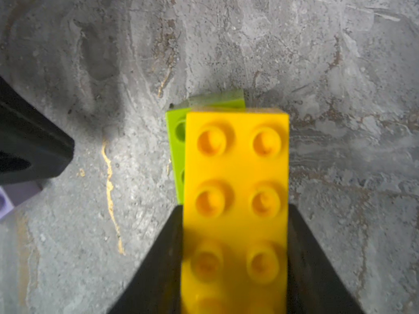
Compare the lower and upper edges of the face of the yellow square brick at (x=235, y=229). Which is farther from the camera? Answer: the lower edge
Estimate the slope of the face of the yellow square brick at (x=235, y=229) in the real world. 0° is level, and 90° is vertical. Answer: 8 degrees
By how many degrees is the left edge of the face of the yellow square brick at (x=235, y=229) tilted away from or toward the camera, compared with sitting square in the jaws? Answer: 0 degrees
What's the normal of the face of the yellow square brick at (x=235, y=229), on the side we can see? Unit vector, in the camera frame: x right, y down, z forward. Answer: [-0.10, 0.16, -0.98]
